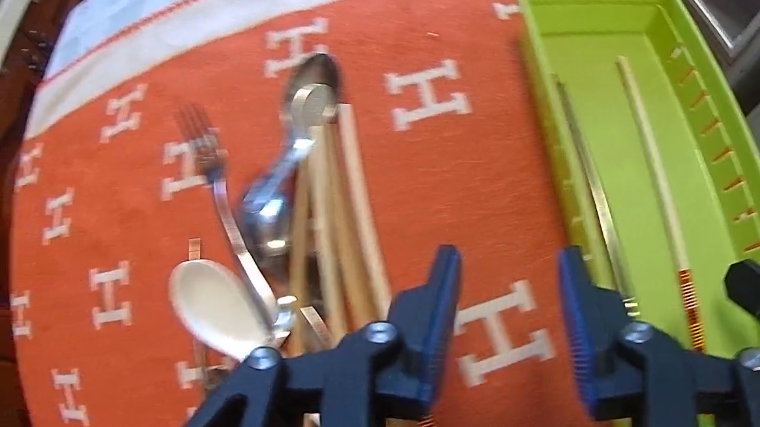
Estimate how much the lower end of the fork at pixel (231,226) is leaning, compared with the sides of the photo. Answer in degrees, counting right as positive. 22
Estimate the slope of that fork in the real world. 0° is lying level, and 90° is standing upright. 1°
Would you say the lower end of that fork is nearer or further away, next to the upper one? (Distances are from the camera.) Nearer
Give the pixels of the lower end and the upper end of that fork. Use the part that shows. (287,341) and (193,103)
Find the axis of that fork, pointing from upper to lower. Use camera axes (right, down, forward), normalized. (0.51, 0.77, -0.37)
